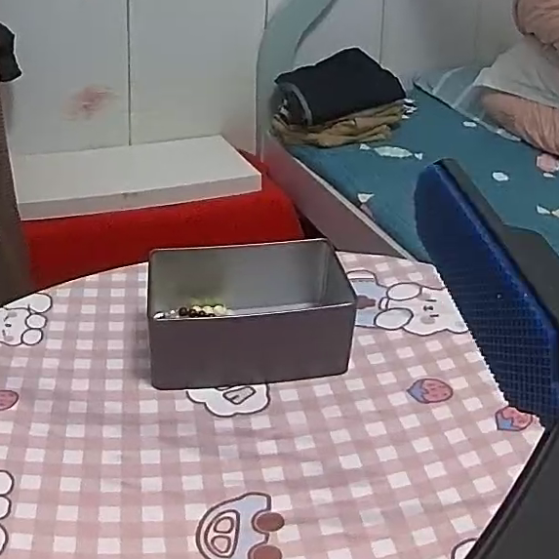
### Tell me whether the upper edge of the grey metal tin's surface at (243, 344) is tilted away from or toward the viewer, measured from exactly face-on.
toward the viewer

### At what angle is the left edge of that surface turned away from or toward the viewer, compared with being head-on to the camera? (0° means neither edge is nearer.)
toward the viewer by 9 degrees

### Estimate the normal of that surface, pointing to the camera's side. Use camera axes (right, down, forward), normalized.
(0.18, 0.55, -0.81)

